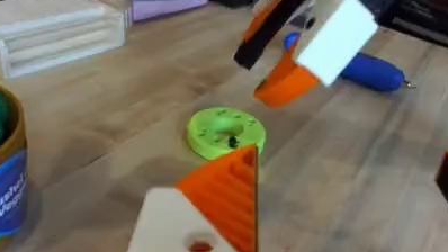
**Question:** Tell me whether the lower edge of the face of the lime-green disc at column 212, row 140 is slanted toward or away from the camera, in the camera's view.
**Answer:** toward

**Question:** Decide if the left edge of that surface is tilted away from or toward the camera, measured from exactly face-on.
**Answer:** toward

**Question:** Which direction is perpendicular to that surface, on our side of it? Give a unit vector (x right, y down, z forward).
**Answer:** [0.11, -0.82, -0.57]

